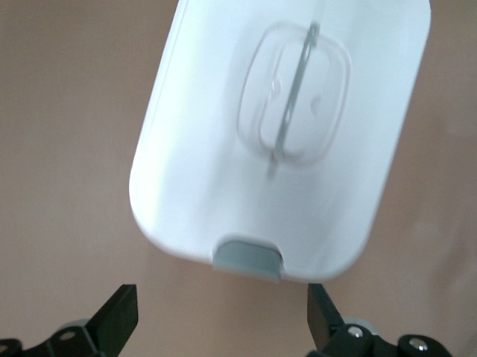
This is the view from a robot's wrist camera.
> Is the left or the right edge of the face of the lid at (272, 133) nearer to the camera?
the left edge
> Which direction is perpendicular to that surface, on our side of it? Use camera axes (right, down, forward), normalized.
x=0.20, y=0.09, z=-0.98
